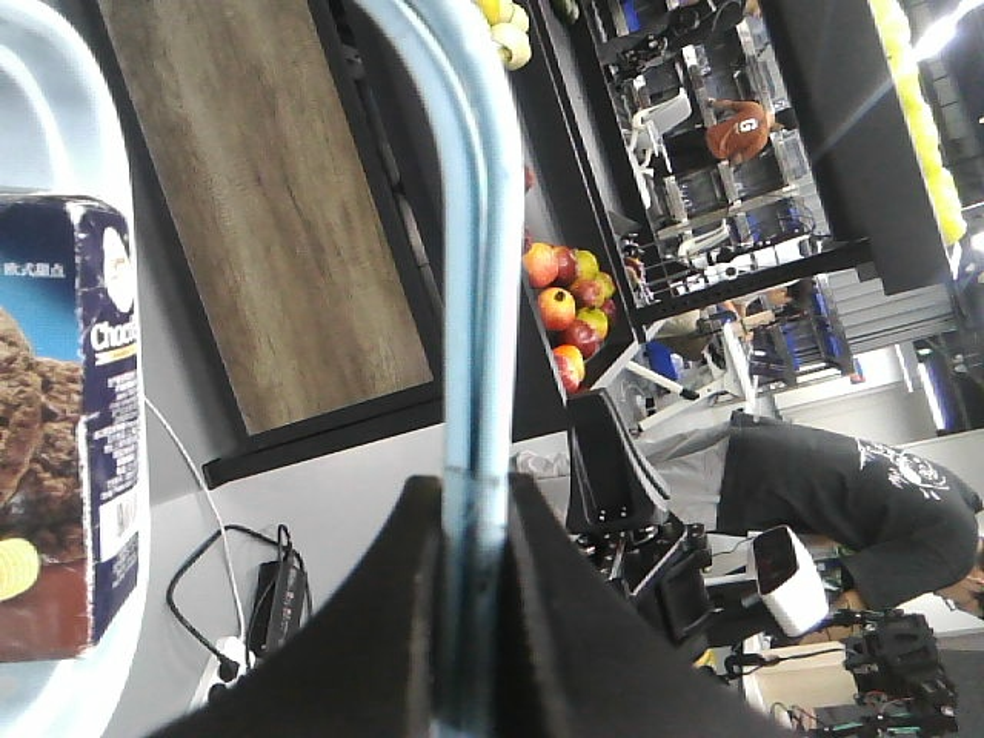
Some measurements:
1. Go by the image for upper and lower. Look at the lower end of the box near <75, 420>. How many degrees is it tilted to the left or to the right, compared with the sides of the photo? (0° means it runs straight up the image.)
0°
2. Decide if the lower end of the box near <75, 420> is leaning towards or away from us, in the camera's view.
away from us
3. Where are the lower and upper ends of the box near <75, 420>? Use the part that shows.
<77, 655> and <73, 197>
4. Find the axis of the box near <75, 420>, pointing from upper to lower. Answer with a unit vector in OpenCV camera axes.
x=-0.04, y=0.99, z=0.12
